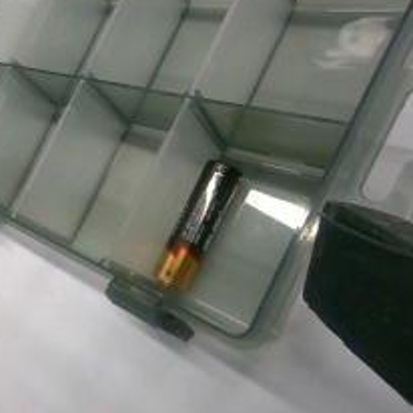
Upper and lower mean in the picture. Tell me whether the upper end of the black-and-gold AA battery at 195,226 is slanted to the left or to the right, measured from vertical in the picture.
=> Right
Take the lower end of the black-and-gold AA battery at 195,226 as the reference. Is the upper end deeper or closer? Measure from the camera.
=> Deeper
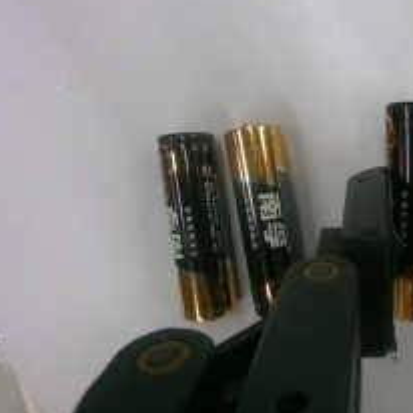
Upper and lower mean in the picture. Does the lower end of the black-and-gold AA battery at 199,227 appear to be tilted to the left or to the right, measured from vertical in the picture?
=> Right
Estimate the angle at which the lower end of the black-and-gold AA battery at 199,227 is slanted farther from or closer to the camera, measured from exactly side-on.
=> Farther by 6 deg
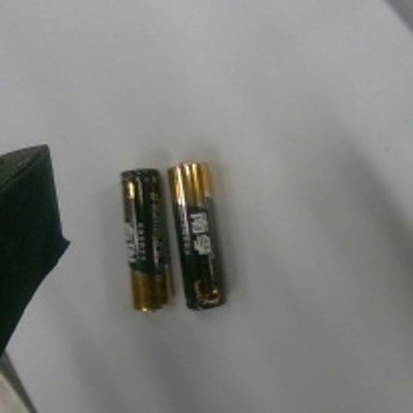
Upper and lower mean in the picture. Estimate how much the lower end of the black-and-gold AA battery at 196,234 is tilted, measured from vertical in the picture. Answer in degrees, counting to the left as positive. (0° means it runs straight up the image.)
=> -6
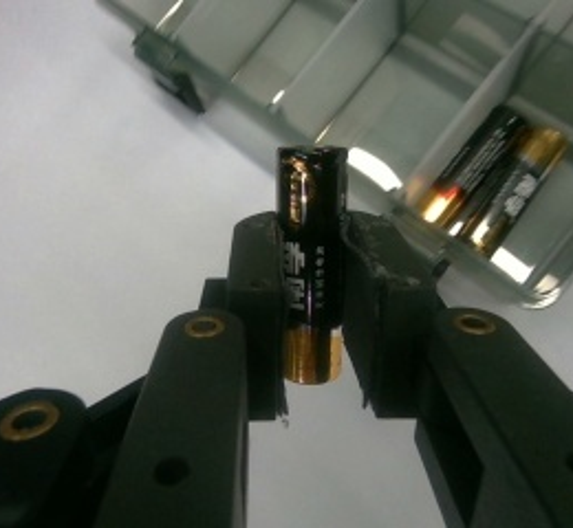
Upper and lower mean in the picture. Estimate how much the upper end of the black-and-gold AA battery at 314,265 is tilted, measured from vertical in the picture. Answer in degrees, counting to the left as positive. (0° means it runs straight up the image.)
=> 1
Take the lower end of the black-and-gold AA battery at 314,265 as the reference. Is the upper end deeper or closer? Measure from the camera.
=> Closer
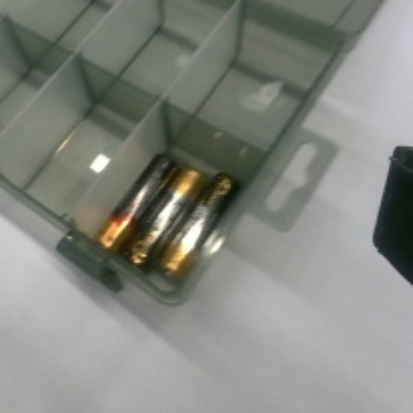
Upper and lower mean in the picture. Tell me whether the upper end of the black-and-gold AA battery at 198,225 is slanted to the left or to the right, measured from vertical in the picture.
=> Right
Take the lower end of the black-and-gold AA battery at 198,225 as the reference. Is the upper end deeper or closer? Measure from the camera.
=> Deeper
